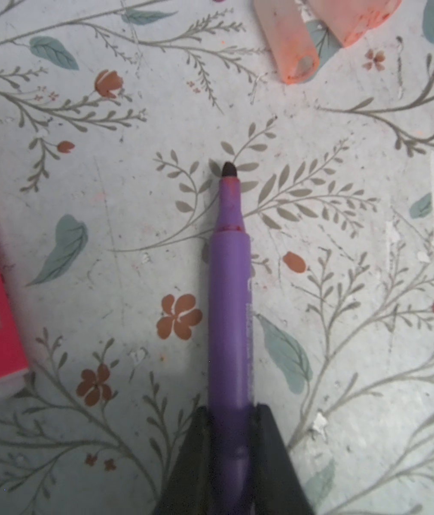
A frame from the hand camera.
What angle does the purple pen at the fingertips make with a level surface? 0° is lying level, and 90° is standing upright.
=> 5°
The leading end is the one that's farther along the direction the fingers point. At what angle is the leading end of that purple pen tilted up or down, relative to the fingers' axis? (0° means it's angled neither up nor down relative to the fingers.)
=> 49° up
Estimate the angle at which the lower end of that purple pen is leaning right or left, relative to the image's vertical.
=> 0°
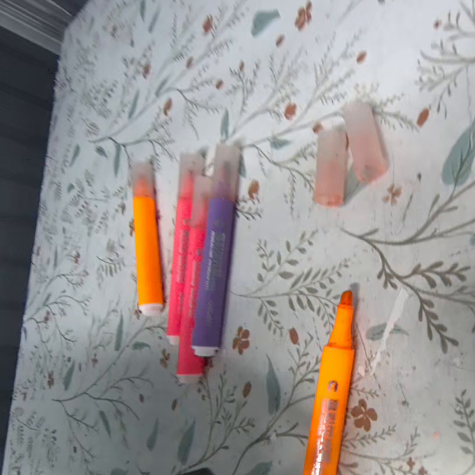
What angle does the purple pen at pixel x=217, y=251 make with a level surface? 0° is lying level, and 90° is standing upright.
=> 1°
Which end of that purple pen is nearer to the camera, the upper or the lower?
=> lower
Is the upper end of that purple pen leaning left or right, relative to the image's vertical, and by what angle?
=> 7° right
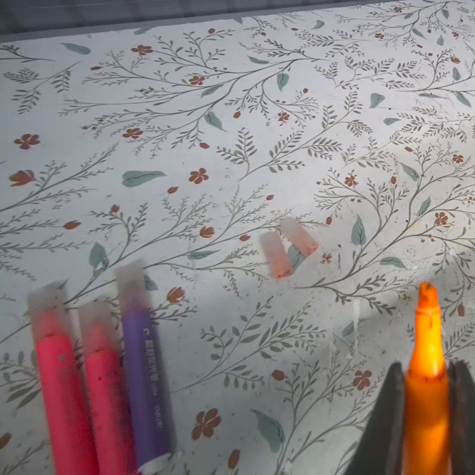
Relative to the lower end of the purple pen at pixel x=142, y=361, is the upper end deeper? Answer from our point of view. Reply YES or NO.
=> YES
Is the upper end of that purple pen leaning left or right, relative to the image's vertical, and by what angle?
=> 7° left
